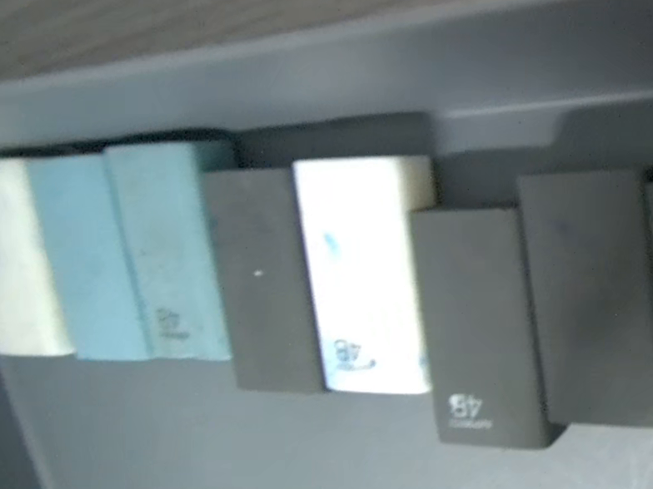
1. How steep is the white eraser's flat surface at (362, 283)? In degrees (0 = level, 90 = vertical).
3°
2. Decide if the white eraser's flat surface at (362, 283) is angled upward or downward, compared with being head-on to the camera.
down
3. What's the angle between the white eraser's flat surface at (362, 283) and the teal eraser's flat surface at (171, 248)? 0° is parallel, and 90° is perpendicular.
1°
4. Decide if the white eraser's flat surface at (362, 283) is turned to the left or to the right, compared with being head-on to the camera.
left
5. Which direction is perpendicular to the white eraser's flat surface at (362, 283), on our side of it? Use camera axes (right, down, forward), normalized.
x=-0.73, y=0.20, z=-0.65
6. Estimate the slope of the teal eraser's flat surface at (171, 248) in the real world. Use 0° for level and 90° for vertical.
3°
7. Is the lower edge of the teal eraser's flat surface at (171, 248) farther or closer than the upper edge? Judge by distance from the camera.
farther
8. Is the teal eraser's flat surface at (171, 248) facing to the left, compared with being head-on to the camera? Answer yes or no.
yes
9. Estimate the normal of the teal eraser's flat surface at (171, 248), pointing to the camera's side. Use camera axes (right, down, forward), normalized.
x=-0.73, y=0.21, z=-0.65
